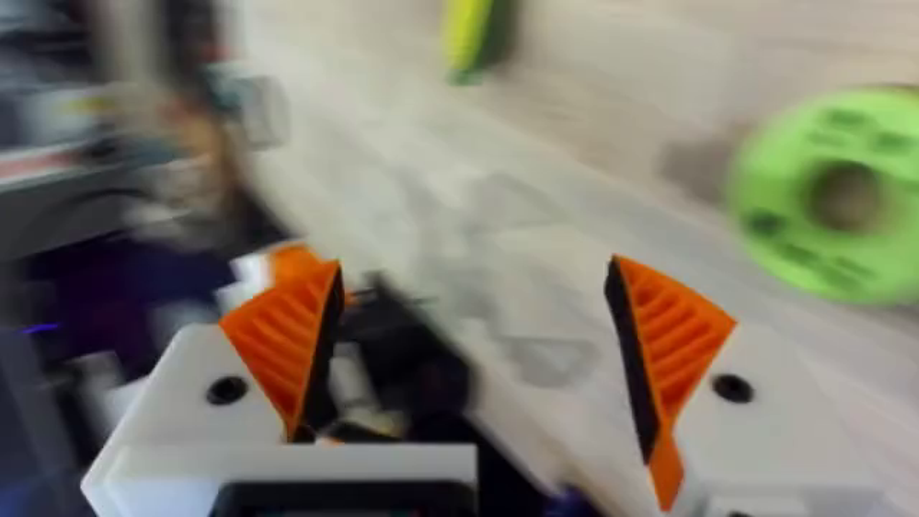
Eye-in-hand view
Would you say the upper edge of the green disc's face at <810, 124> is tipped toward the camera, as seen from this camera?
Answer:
Yes.
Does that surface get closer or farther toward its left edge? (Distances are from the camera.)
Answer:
Farther.
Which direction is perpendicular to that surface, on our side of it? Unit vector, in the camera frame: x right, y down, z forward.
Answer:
x=-0.76, y=0.34, z=-0.55
